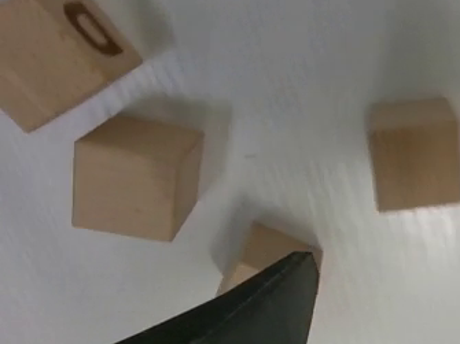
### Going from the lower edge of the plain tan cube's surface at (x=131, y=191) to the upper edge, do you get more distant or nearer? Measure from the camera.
nearer

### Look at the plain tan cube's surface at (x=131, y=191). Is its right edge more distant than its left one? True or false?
false

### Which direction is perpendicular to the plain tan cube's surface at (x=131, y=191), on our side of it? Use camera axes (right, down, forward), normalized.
[-0.20, 0.38, -0.90]

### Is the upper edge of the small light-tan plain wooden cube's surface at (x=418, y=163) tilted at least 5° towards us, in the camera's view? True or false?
true

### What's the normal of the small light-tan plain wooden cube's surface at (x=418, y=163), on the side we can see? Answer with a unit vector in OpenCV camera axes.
[-0.20, 0.41, -0.89]

